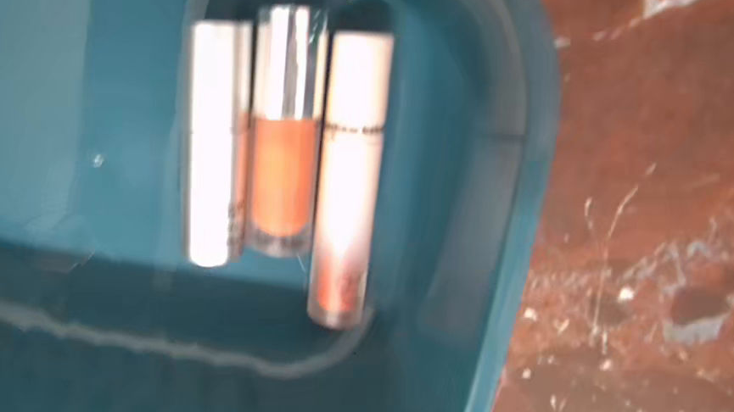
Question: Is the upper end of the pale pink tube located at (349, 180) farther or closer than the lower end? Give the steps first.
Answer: Ends: upper (365, 32); lower (332, 328)
Axis, lower to upper (right, down, forward): x=0.13, y=-0.94, z=-0.30
Result: closer

